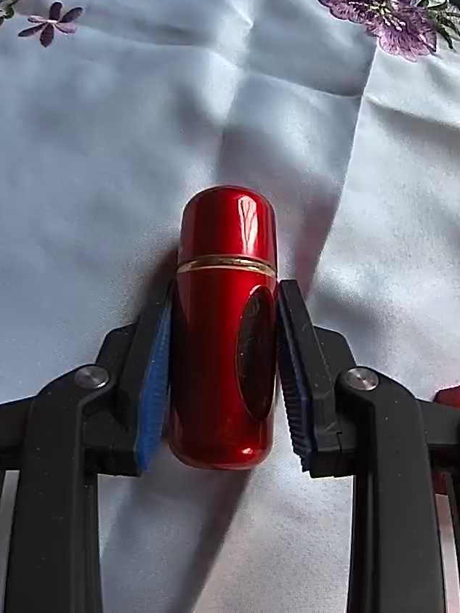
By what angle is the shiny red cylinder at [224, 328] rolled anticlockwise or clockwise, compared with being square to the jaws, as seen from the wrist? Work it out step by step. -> Ends: upper [229, 186]; lower [218, 468]
Axis, lower to upper (right, down, forward): [0.04, -0.99, 0.13]
Fingers: [-0.02, -0.52, 0.85]
Result: 3 degrees clockwise
